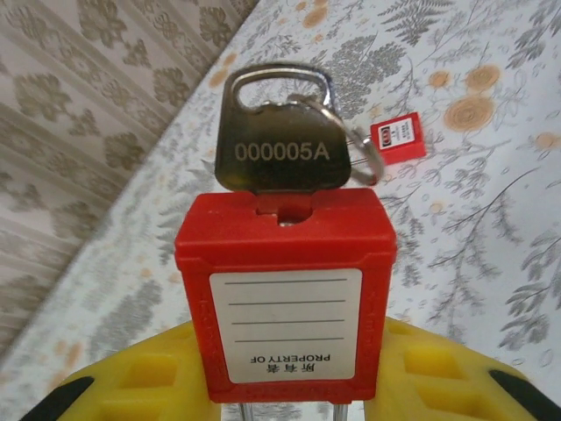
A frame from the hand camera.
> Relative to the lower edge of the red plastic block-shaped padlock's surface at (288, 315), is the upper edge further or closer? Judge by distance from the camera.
closer
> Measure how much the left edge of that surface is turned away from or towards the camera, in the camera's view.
towards by 1°
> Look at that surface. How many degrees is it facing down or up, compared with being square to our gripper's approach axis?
down by 1°
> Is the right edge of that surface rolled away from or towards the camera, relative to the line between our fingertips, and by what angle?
0°
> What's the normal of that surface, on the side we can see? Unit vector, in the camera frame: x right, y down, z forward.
x=-0.01, y=0.45, z=-0.89
